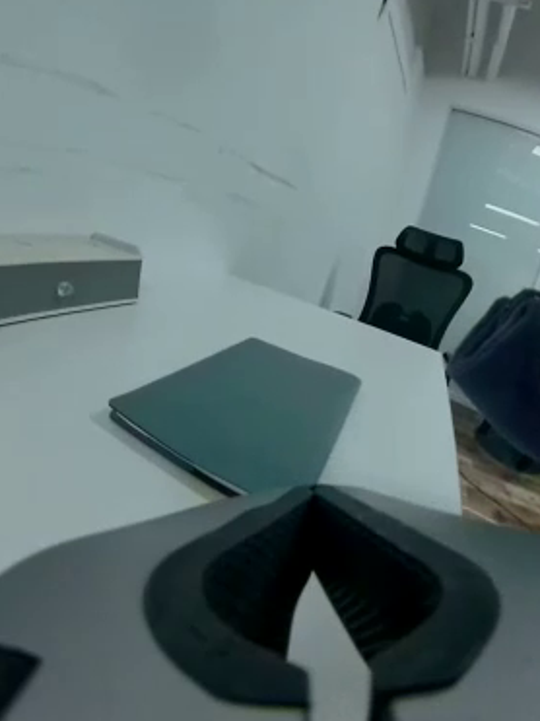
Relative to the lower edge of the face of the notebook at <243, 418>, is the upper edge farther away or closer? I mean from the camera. farther away
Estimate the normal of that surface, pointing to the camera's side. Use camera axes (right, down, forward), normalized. x=0.22, y=-0.88, z=-0.42
